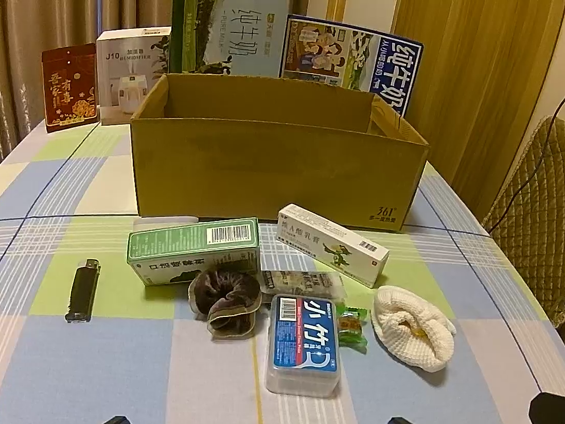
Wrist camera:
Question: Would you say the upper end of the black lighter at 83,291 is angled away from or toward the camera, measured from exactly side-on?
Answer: Away

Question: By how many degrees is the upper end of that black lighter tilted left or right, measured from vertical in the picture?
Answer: Right by 13 degrees

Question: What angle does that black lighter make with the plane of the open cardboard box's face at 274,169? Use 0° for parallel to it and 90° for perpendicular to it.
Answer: 84 degrees

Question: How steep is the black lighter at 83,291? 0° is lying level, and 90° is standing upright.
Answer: 0 degrees

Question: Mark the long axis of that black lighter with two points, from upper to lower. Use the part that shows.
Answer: 91,258 and 76,324

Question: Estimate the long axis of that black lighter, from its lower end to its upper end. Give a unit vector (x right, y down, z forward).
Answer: [-0.20, -0.53, 0.82]

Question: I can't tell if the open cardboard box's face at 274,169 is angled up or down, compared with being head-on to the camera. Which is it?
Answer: Down

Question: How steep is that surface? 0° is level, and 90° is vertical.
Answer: 88 degrees

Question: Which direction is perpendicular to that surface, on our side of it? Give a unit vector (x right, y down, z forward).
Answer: [0.10, 0.57, -0.82]

